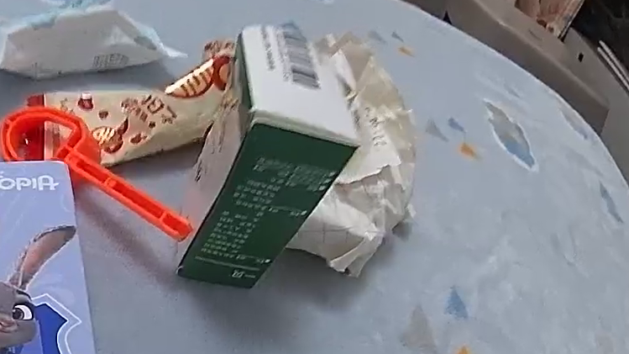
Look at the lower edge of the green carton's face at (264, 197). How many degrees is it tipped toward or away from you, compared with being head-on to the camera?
Away from me by 52 deg.
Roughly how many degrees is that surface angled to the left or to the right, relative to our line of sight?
To the right by 6 deg.
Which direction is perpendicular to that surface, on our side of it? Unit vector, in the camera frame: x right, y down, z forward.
x=0.13, y=0.76, z=-0.64
